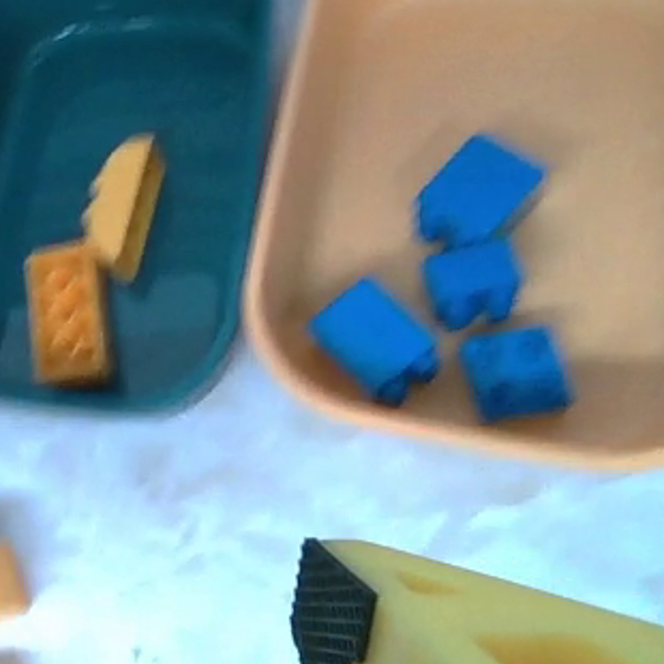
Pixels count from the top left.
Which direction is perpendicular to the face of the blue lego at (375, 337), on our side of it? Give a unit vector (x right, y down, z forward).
x=-0.08, y=-0.32, z=-0.94
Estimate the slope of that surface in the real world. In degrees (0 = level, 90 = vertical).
2 deg.
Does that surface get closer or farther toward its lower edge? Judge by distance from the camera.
Closer.
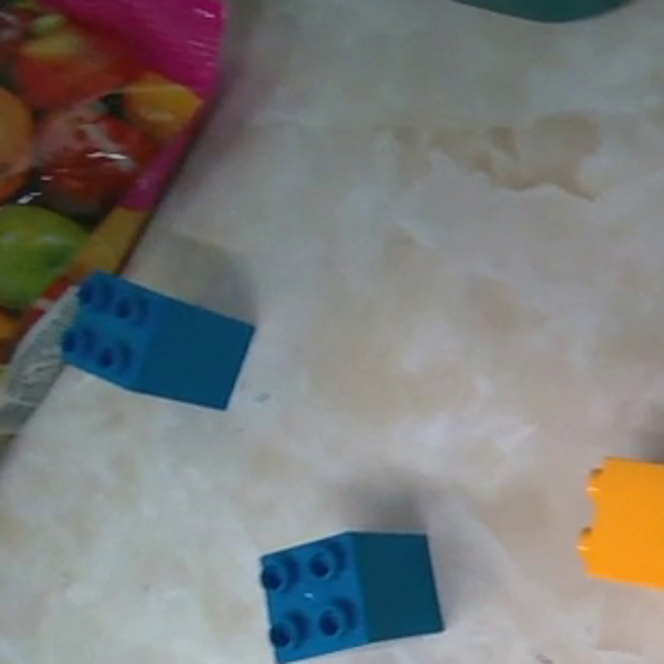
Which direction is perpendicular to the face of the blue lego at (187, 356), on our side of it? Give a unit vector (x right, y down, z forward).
x=0.73, y=0.22, z=-0.65
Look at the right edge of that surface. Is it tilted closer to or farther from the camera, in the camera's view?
Farther from the camera.
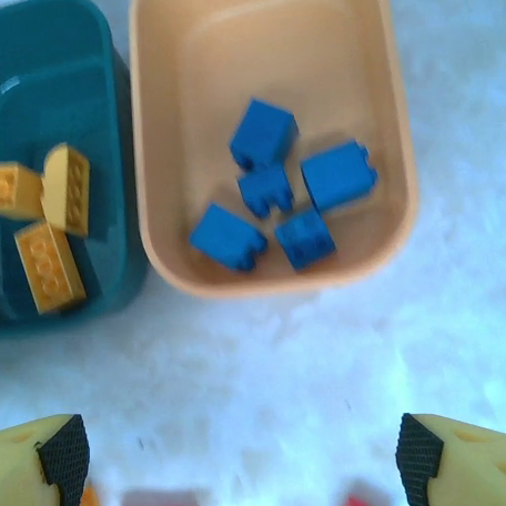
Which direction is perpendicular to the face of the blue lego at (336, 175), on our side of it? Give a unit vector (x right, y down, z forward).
x=-0.19, y=-0.14, z=-0.97
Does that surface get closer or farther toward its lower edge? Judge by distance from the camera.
Closer.
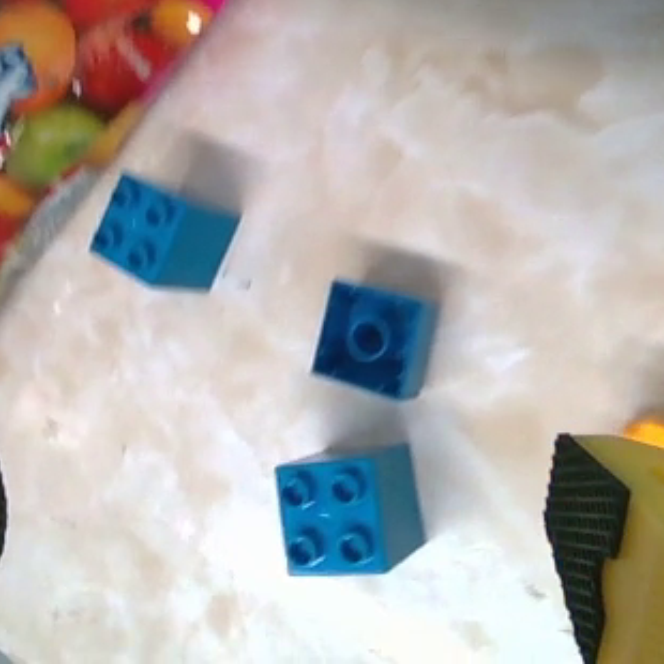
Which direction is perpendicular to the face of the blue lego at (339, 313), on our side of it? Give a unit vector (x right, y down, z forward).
x=-0.38, y=-0.07, z=-0.92
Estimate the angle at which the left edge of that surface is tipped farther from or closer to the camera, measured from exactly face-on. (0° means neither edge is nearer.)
22 deg farther from the camera.
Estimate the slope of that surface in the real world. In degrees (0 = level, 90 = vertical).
4 deg.
